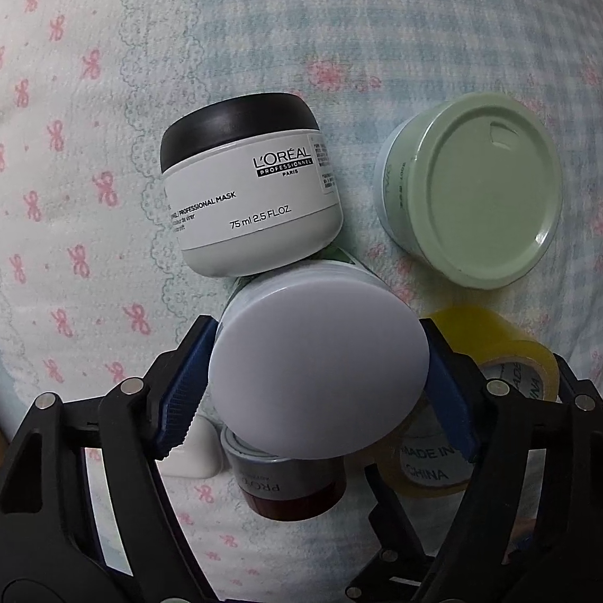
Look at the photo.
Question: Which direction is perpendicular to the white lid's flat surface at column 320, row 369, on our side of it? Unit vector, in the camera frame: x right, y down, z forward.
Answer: [0.08, 0.31, -0.95]

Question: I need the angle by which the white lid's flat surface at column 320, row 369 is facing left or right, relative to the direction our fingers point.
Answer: 6° right

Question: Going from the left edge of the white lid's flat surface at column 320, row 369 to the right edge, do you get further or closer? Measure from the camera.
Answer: further

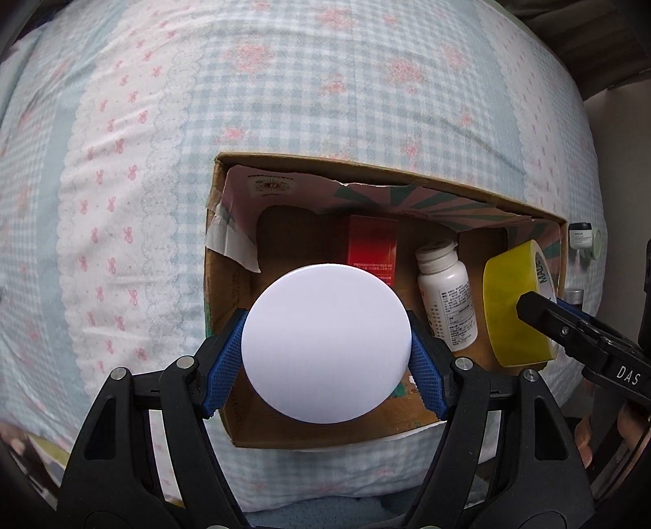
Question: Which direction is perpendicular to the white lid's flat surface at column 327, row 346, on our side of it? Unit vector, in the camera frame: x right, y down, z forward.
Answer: [0.10, 0.02, -0.99]

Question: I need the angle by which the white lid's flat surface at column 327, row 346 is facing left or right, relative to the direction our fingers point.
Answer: 5° right

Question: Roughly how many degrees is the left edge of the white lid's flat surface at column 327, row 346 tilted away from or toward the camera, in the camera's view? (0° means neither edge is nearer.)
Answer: 7° toward

